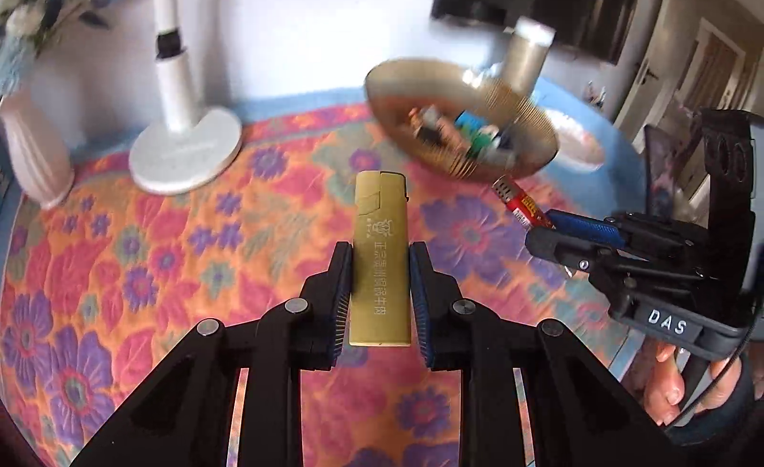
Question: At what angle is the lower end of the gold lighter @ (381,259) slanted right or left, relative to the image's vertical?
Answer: 0°.

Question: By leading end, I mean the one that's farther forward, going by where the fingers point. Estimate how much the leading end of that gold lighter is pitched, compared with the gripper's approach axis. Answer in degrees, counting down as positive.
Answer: -40

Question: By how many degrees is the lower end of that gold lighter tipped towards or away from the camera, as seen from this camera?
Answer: 20° towards.

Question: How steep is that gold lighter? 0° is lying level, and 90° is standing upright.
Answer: 13°.

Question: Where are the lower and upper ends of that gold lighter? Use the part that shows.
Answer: (381,347) and (381,170)

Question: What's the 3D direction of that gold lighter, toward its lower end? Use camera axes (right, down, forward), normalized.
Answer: x=0.00, y=0.92, z=-0.40

